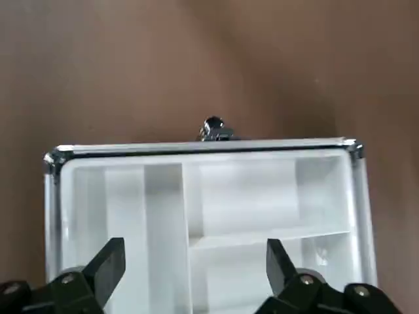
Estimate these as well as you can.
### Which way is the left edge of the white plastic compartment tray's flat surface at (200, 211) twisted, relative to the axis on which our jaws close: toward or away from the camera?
Toward the camera.

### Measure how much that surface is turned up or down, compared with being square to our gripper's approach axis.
11° up.

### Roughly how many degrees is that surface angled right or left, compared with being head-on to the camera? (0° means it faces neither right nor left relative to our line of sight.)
9° right.

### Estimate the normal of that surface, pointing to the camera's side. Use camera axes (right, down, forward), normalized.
(0.19, -0.08, -0.98)

